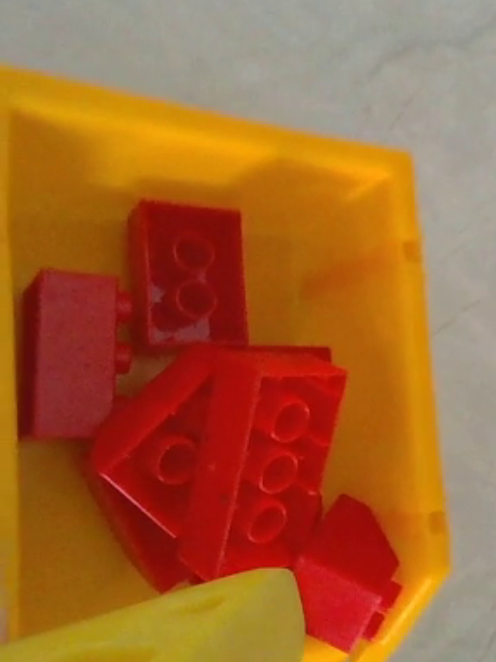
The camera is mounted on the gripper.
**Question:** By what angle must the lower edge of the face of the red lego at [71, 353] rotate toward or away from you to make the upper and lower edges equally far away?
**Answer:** turn it 6° away from me

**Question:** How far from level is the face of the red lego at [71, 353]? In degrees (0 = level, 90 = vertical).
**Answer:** 1°

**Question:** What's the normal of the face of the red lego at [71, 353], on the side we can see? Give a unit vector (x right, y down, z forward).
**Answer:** (0.33, -0.13, -0.94)

